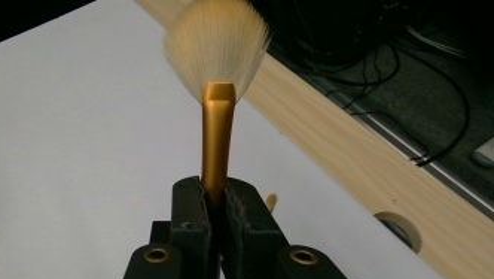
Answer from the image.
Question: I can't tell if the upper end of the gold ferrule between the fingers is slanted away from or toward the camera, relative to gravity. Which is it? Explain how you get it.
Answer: Ends: upper <223, 82>; lower <212, 206>
Axis, lower to upper (right, down, forward): (0.11, -0.95, -0.28)
Up: (0.07, -0.62, -0.78)
Result: away from the camera

